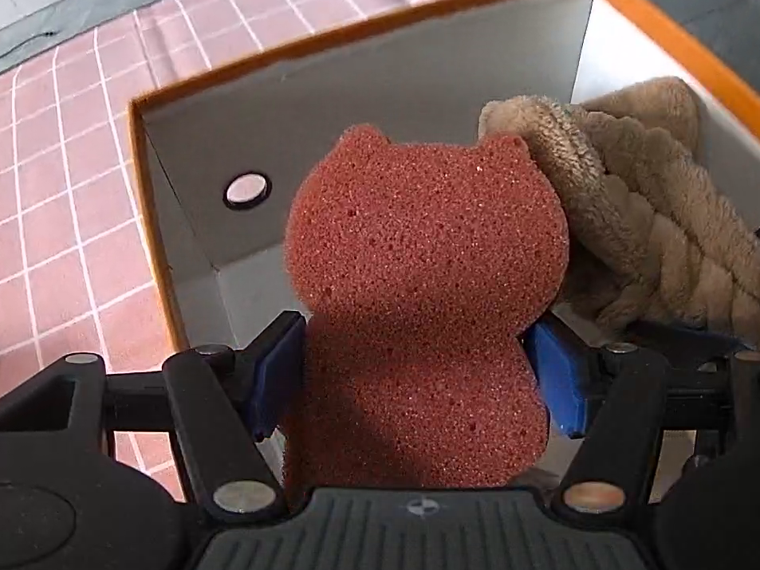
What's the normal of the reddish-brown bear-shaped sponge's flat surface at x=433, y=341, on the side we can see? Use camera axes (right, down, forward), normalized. [-0.13, 0.06, -0.99]
